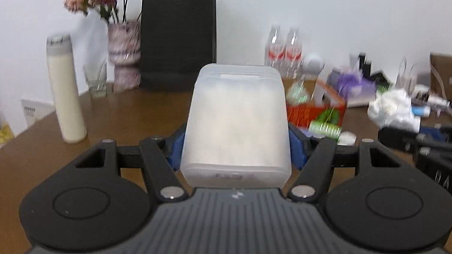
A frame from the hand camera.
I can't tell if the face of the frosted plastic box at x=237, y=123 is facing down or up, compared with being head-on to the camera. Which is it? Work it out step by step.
Normal (right, down, forward): x=-0.02, y=-0.47, z=-0.88
Result: up
